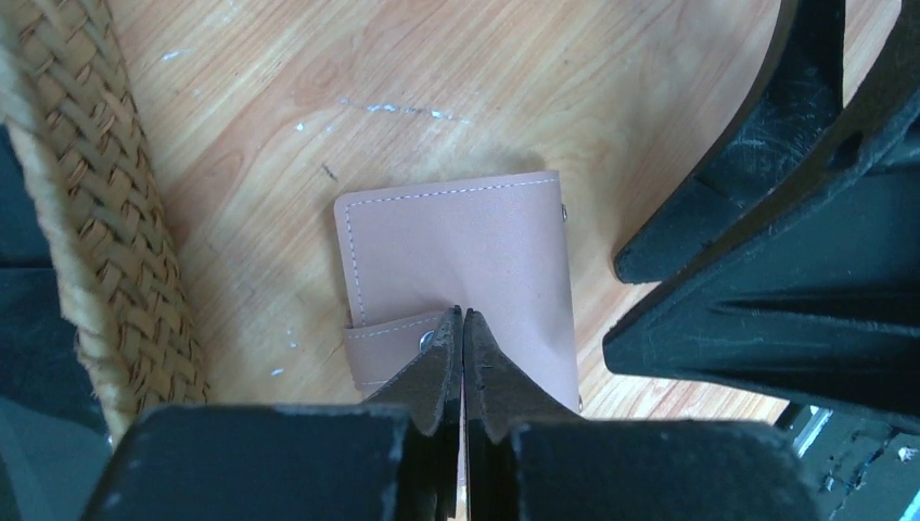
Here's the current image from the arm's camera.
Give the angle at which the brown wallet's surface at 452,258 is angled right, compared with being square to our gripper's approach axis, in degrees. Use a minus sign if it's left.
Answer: 14
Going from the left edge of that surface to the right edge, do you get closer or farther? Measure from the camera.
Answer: farther
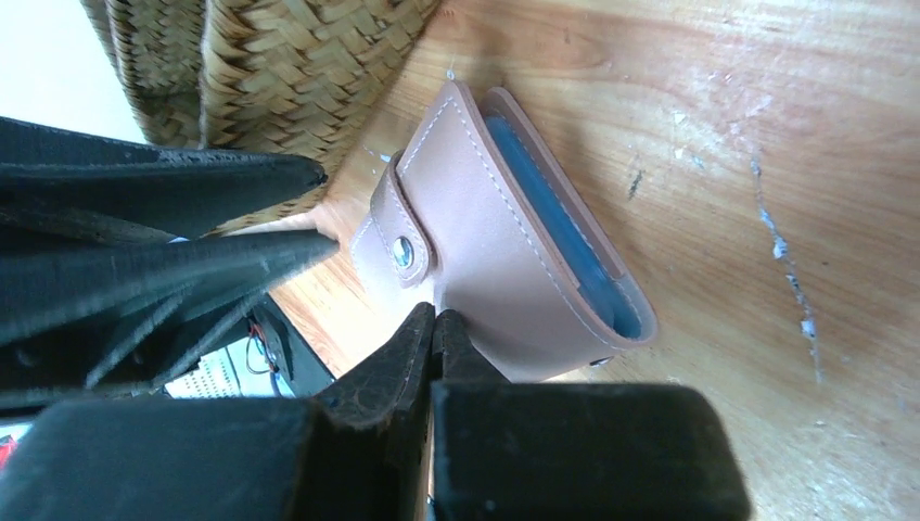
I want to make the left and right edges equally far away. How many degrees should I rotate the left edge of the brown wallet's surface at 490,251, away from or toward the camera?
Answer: turn it 46 degrees toward the camera
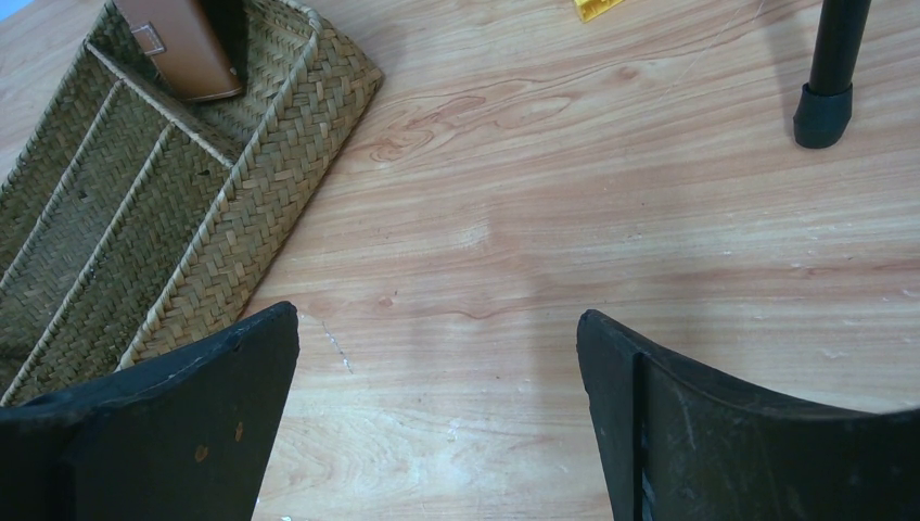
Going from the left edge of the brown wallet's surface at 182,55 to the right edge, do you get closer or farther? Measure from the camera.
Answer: closer
